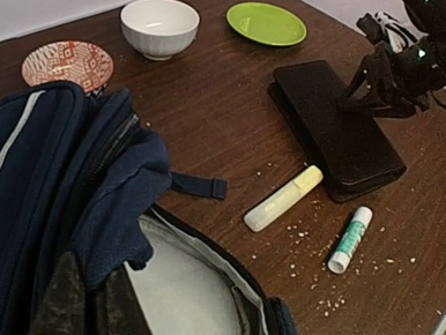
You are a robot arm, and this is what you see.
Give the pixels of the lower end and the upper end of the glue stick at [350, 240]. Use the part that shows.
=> [333, 271] and [367, 207]
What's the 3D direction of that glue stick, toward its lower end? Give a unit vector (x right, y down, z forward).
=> (-0.57, 0.55, -0.61)
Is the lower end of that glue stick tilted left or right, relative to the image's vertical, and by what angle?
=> 28° left
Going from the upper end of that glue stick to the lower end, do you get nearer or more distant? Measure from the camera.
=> nearer
